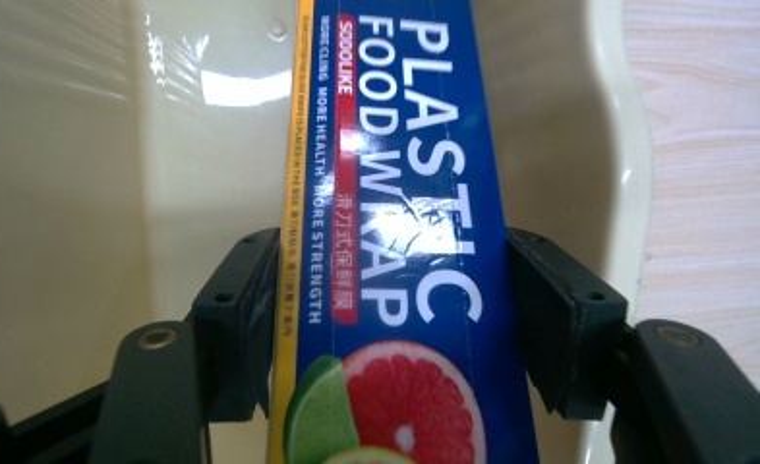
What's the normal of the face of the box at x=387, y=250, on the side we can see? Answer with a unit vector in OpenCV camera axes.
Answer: x=0.18, y=-0.34, z=-0.92
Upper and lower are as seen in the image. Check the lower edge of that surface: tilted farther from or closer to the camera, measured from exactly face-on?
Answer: Closer
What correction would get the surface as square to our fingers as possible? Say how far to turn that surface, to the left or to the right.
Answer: Turn it 8 deg left
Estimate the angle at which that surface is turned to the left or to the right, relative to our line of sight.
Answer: 12 deg right
